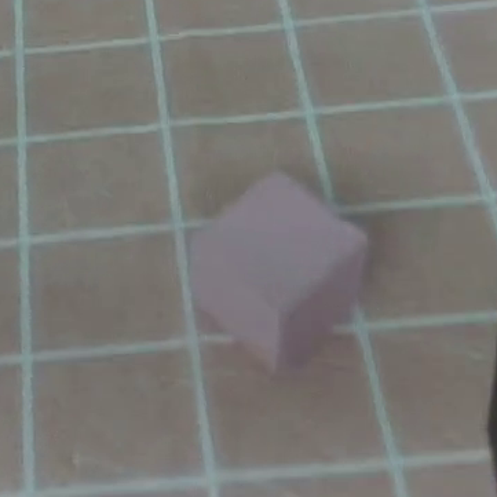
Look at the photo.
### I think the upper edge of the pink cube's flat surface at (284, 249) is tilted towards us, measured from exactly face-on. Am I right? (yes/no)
No

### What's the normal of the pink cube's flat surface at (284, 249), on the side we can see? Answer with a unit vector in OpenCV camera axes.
[0.03, -0.52, -0.85]

